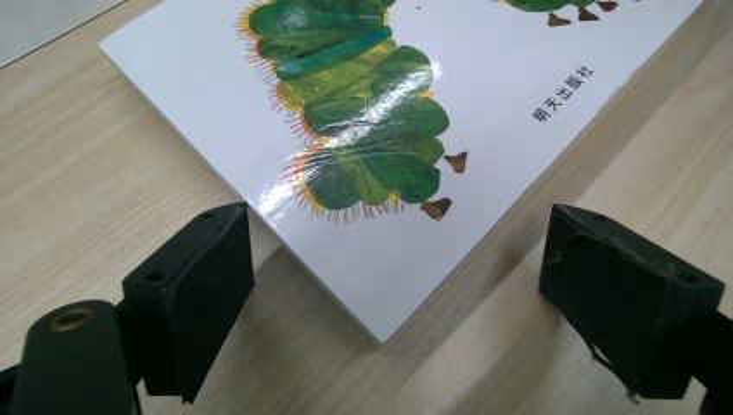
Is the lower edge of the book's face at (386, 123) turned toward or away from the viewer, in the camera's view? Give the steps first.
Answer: Normal (right, down, forward): x=0.00, y=-0.38, z=-0.93
Result: Toward the viewer.
